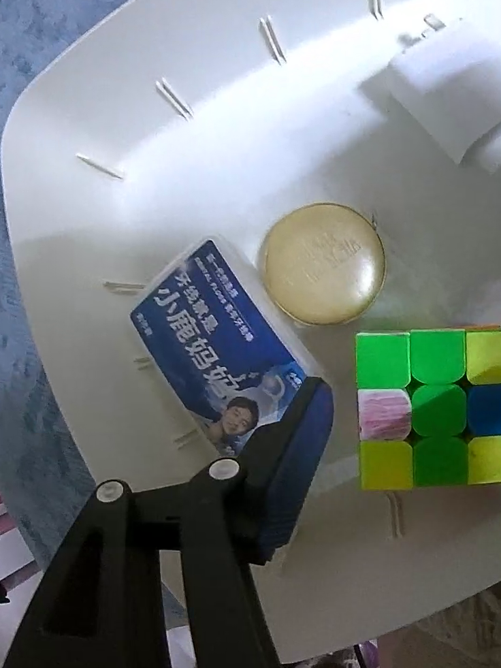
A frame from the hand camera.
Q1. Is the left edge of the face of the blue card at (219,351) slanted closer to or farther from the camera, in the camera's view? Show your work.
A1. Normal (right, down, forward): x=-0.32, y=0.03, z=-0.95
Result: Farther

